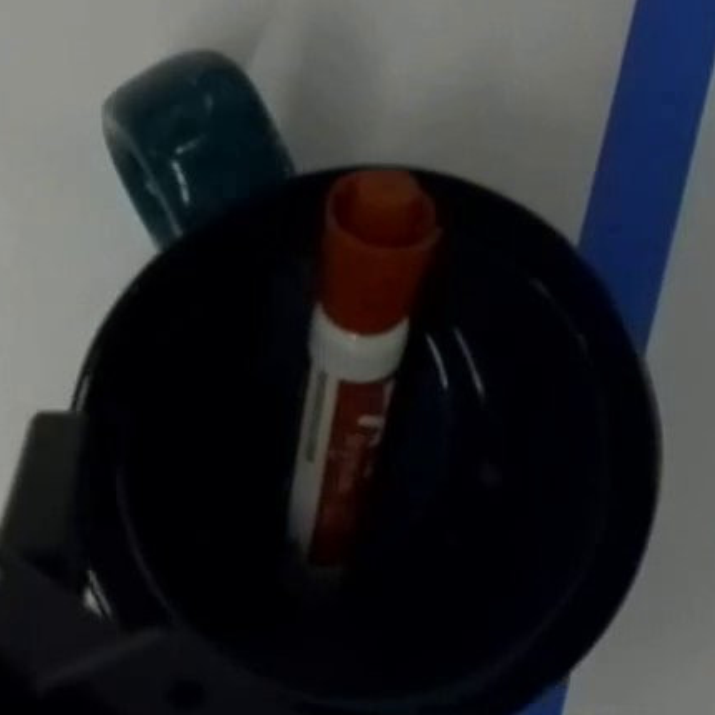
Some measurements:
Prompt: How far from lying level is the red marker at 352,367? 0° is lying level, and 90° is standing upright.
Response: 43 degrees

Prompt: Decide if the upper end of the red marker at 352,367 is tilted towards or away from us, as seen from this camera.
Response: Towards

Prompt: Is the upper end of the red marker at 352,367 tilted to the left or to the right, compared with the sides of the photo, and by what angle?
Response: Right by 11 degrees

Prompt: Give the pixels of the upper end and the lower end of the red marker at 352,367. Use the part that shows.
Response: 390,169 and 313,566

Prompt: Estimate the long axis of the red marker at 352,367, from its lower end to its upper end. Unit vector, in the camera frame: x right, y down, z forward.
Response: [0.14, -0.70, -0.70]

